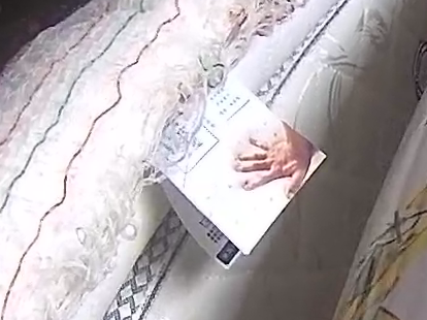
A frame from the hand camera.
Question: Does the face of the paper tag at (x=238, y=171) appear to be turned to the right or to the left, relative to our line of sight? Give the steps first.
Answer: Normal (right, down, forward): x=0.32, y=-0.56, z=-0.76
Result: to the right

